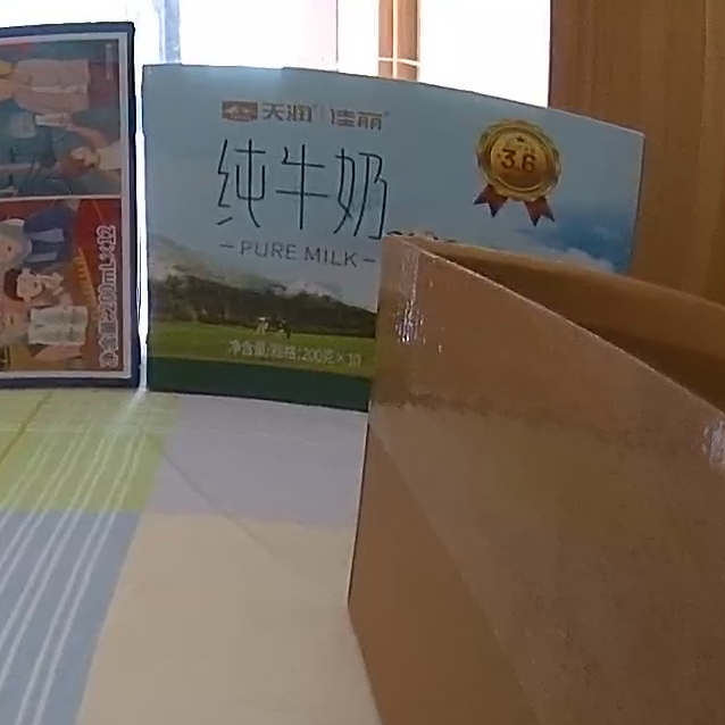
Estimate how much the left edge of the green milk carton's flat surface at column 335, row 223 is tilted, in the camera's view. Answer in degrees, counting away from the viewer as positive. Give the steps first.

Normal (right, down, forward): (0.04, 0.22, -0.97)
Result: -1

